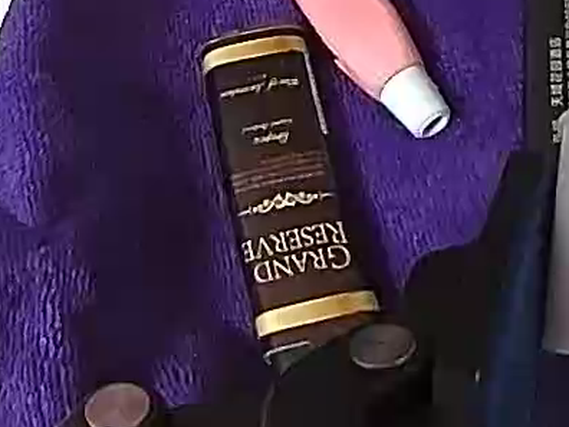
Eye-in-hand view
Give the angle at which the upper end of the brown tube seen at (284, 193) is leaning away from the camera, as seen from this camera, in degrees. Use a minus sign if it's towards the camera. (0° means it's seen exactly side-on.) 24
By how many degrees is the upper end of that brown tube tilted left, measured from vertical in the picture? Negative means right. 13
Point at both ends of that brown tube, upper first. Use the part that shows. (253, 31) and (324, 353)
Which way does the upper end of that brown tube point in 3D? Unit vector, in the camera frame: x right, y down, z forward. x=-0.19, y=-0.91, z=0.37
